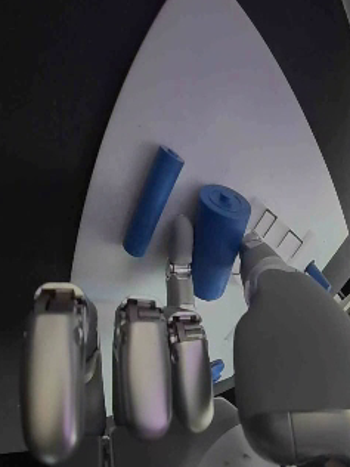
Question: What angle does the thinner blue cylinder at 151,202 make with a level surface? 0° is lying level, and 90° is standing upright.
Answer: 2°.

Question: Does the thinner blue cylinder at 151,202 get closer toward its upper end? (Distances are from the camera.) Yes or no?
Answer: Yes.

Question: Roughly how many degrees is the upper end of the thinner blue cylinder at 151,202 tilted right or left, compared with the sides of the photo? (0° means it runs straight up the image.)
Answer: 21° right.

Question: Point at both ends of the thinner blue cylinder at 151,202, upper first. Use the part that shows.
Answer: 172,150 and 132,255

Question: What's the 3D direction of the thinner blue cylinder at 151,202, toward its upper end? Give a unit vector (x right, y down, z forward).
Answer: x=0.44, y=-0.80, z=-0.40

